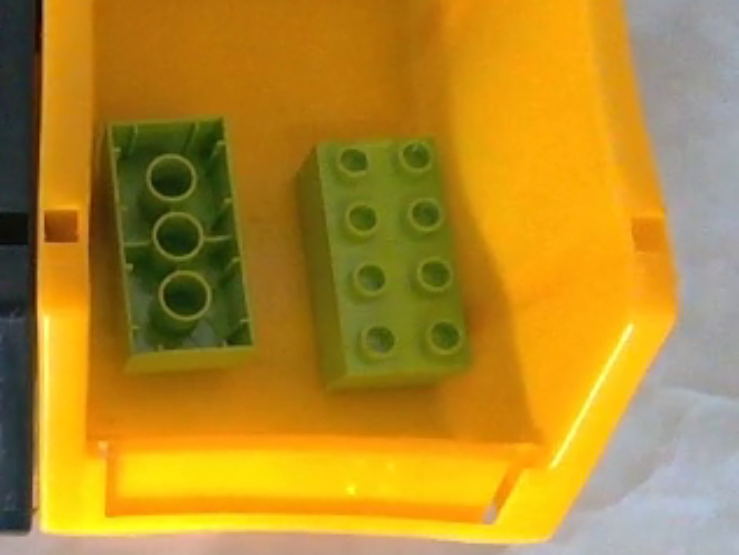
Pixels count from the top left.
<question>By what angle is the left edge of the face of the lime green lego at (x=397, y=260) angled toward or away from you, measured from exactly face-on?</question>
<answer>18 degrees toward</answer>
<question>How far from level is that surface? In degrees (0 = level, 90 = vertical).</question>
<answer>3 degrees</answer>
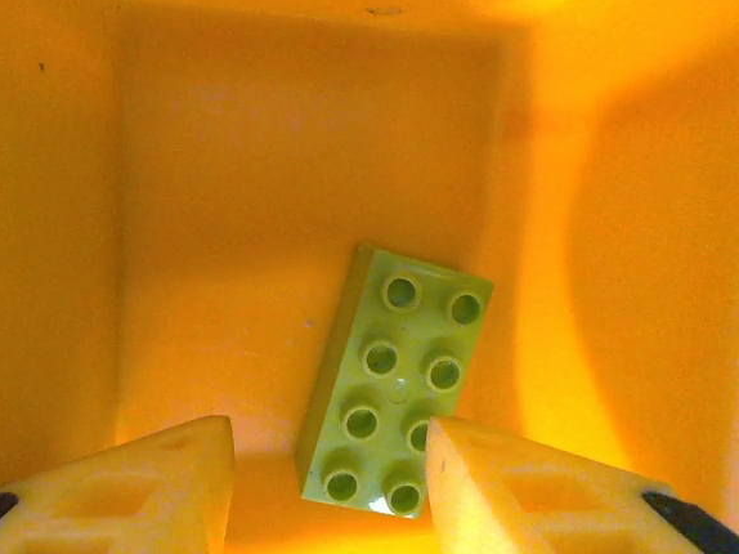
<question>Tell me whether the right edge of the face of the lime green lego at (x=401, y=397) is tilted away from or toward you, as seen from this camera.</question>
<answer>away</answer>
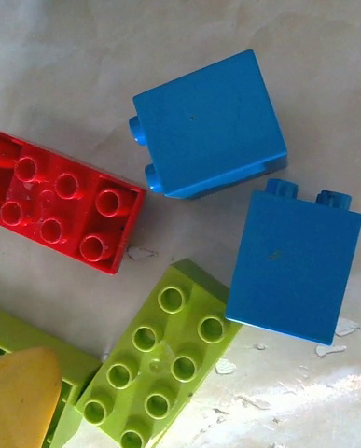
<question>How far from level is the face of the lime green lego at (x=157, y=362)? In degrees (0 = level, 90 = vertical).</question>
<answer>1 degree</answer>
